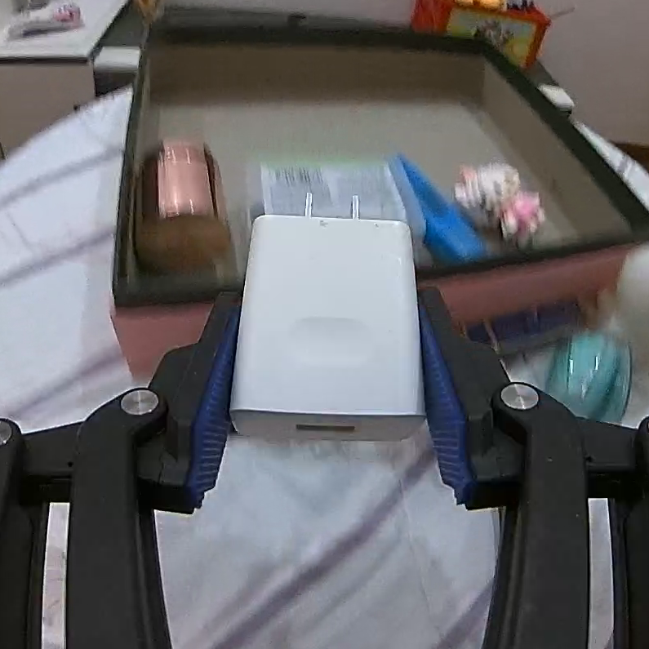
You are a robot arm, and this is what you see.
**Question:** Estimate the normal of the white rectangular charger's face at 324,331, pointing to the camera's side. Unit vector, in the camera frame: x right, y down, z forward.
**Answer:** [0.02, -0.41, -0.91]

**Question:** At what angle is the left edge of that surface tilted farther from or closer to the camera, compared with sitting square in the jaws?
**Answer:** 0 degrees

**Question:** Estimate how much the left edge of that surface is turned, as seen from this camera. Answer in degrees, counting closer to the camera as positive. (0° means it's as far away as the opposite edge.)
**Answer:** 1

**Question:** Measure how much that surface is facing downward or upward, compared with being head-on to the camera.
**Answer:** up by 24 degrees

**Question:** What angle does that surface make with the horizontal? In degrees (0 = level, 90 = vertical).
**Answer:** 11 degrees

